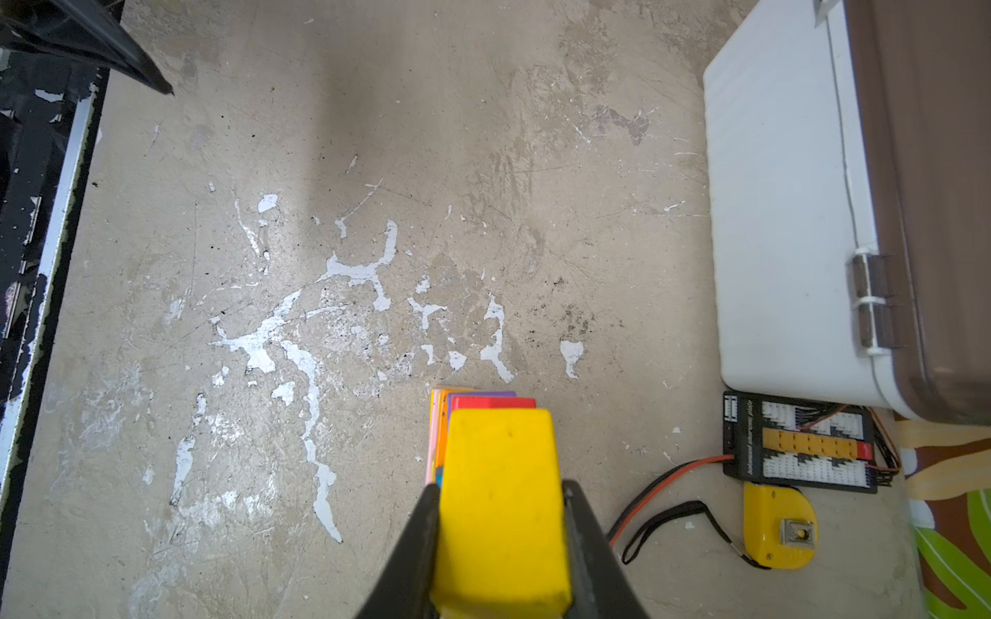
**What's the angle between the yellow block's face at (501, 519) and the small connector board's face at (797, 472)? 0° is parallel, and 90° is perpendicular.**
37°.

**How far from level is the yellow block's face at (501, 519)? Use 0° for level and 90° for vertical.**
36°.

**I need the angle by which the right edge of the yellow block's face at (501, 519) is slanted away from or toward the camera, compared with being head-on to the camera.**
2° away.

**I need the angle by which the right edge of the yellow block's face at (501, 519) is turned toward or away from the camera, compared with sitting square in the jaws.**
1° away.

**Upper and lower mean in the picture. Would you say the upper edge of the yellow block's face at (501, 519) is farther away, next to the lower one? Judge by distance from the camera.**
Yes.

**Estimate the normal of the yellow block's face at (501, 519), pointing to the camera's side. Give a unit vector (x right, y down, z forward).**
(0.03, -0.71, -0.71)

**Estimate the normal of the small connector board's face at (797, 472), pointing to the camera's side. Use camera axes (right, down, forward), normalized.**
(0.17, -0.15, -0.98)

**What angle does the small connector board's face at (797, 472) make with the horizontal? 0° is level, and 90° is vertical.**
1°.

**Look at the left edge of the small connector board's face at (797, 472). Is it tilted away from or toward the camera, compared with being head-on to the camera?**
Toward.

